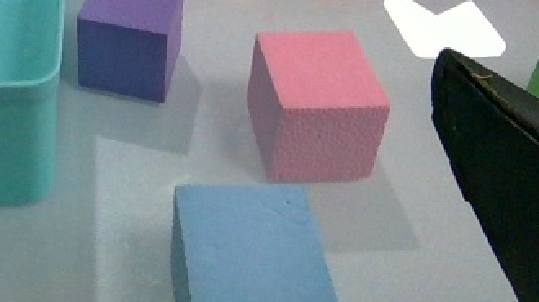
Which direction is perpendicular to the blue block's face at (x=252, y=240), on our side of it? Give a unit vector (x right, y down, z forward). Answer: [0.16, -0.65, -0.74]
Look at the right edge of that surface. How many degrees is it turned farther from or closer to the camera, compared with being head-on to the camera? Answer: 10 degrees farther from the camera
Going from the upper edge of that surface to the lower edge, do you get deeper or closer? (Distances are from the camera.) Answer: Closer
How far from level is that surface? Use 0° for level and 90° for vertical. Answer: 1 degree
